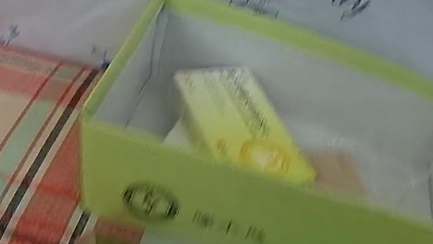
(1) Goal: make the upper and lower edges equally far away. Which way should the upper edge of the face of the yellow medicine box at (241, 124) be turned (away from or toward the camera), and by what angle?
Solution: turn it toward the camera by 48°
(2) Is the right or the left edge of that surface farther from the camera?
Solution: right
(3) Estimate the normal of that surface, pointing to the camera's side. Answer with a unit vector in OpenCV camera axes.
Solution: x=0.25, y=-0.72, z=-0.65
